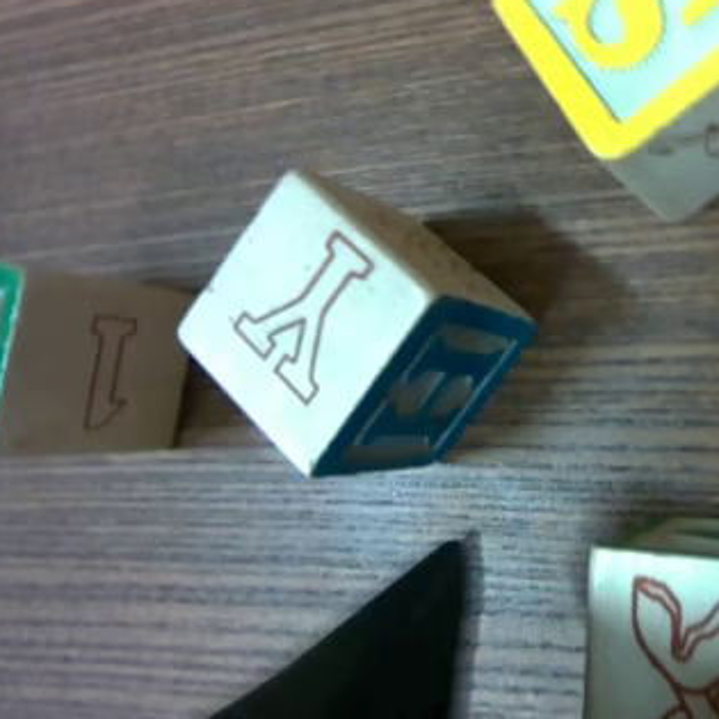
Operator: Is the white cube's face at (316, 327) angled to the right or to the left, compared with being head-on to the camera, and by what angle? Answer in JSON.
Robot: {"direction": "left", "degrees": 41}
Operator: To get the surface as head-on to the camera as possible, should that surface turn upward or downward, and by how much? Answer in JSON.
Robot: {"turn": "down", "degrees": 8}
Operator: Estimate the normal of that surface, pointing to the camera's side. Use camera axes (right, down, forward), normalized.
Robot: x=-0.62, y=-0.06, z=-0.78
